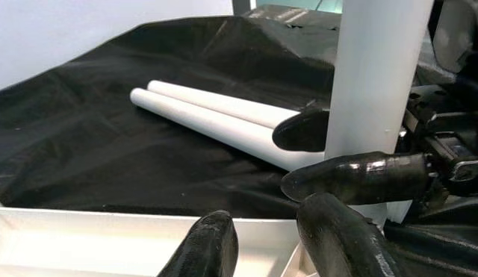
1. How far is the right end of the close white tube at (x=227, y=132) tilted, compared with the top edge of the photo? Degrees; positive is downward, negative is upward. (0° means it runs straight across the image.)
24
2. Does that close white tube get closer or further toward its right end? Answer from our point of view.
closer
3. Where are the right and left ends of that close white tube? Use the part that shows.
(x=317, y=171) and (x=132, y=89)
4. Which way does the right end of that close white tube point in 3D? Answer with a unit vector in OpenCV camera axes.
(0.73, 0.32, -0.60)
